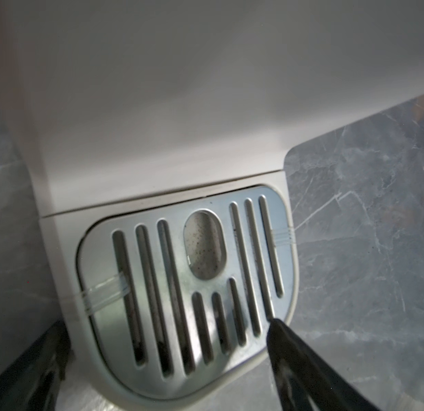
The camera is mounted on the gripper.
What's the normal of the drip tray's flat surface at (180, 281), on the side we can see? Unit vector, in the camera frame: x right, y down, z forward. [0.52, -0.10, -0.85]
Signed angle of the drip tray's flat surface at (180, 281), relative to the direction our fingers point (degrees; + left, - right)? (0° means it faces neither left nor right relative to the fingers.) -25
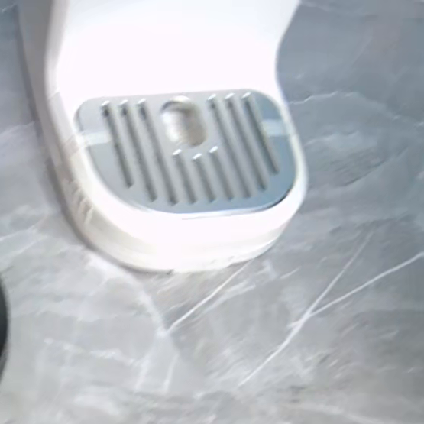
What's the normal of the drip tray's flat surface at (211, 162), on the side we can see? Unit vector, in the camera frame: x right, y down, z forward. [0.36, -0.66, -0.66]
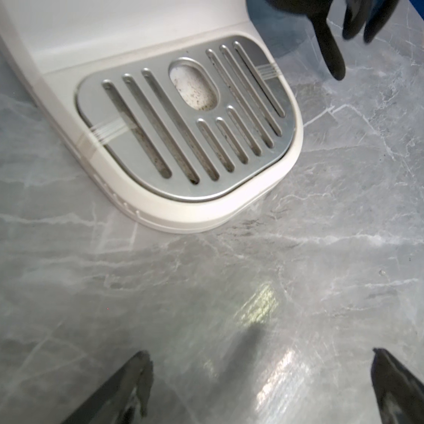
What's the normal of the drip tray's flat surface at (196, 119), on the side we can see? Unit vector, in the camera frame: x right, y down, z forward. [0.18, -0.30, -0.94]
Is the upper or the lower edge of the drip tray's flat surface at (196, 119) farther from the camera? the upper edge
